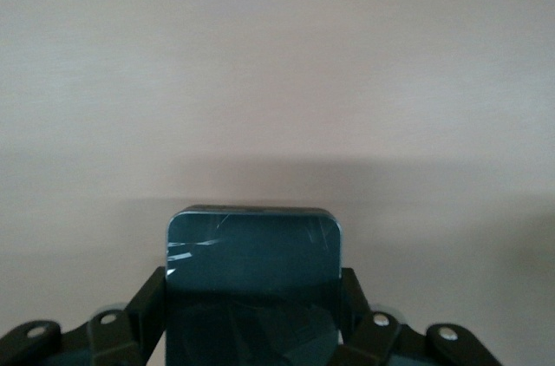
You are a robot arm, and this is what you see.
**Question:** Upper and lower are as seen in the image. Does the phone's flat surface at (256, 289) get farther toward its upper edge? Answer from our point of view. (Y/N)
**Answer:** N

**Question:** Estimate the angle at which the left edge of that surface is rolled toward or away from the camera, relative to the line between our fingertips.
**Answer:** 0°

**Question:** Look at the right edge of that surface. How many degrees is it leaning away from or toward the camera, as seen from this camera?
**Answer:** toward by 4°

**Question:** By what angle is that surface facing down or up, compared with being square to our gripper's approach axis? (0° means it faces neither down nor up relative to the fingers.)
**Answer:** up by 6°

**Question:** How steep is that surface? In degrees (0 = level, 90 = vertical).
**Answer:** 7°

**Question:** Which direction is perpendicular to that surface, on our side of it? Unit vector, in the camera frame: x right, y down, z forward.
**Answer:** [0.00, 0.09, -1.00]

